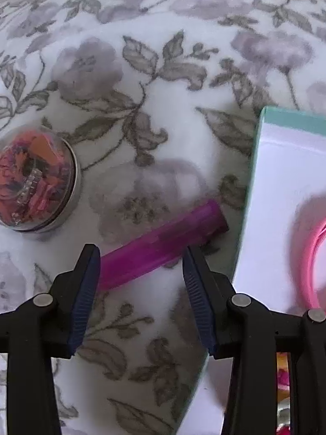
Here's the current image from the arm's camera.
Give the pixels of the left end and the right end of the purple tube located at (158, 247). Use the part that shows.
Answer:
(92, 281) and (222, 209)
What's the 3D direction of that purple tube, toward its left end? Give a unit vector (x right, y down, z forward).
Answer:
[-0.87, 0.50, 0.02]
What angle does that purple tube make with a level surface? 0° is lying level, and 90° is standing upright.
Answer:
0 deg
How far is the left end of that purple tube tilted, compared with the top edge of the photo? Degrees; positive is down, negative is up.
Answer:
29
